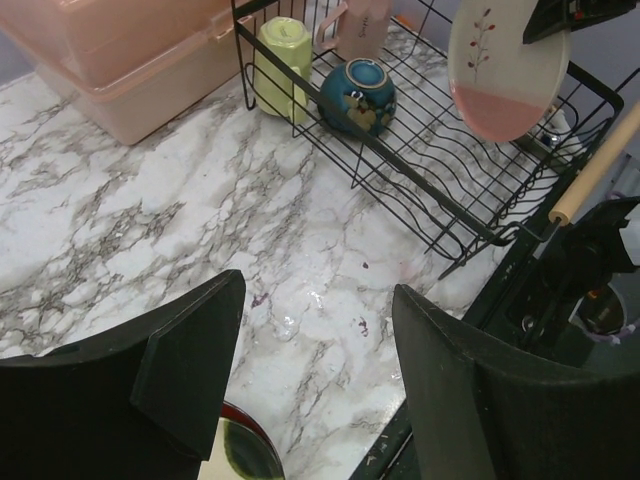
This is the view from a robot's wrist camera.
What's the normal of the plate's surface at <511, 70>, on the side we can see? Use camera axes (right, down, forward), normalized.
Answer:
[-0.88, 0.32, -0.34]
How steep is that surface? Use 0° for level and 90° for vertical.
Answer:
87°
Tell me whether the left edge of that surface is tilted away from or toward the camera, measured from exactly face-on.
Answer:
Away
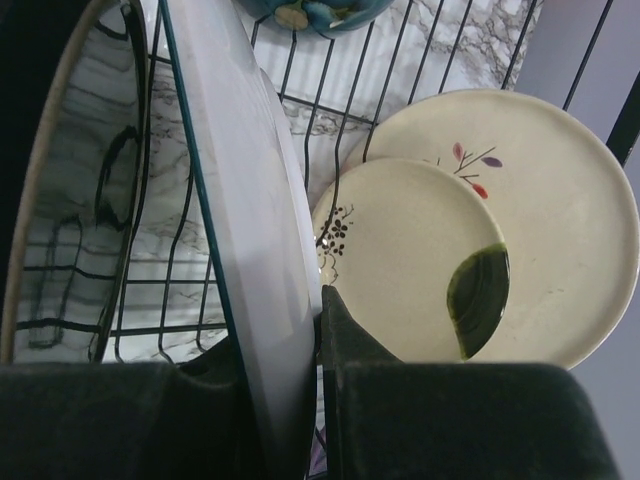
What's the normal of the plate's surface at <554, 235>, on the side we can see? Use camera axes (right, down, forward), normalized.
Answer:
[-0.56, 0.09, -0.82]
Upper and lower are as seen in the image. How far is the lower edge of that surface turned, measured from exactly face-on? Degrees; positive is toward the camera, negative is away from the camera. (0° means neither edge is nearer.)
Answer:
-5
